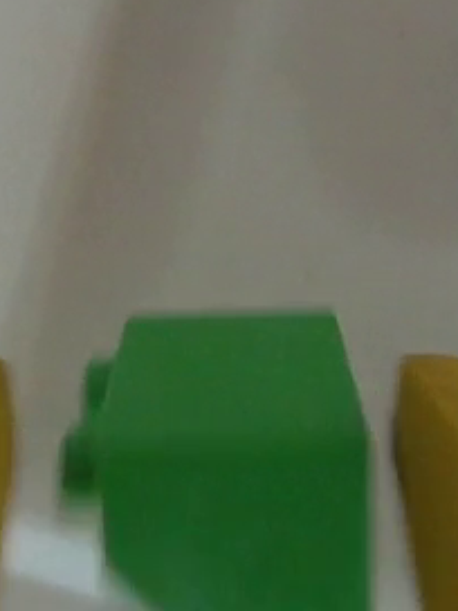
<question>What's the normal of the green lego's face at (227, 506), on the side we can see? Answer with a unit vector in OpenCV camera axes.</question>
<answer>[-0.08, 0.32, -0.94]</answer>
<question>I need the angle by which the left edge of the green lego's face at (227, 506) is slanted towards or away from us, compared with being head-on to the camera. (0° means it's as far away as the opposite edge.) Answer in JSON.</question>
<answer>{"direction": "away", "degrees": 6}</answer>
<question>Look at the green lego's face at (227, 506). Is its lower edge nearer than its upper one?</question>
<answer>No.</answer>
